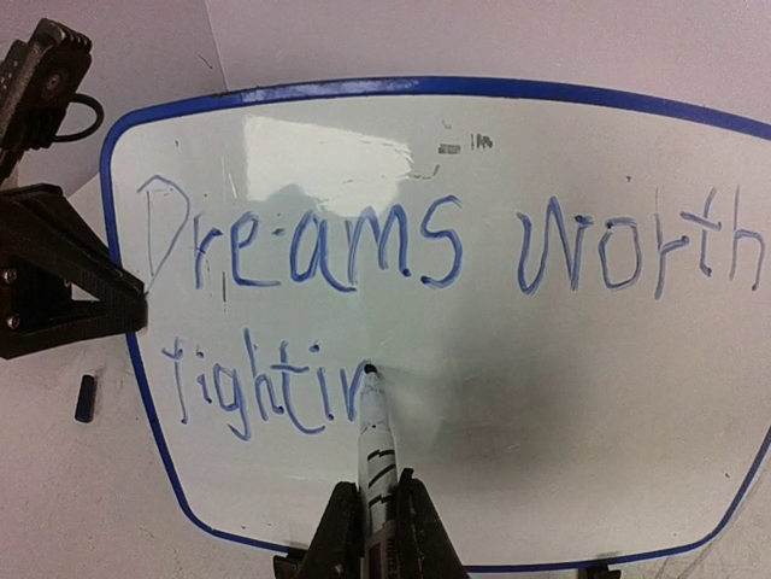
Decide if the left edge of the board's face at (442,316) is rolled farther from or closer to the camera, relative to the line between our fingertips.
Farther from the camera.
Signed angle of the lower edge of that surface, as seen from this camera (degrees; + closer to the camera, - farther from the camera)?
-21
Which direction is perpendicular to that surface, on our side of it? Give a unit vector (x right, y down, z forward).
[-0.13, 0.30, -0.94]
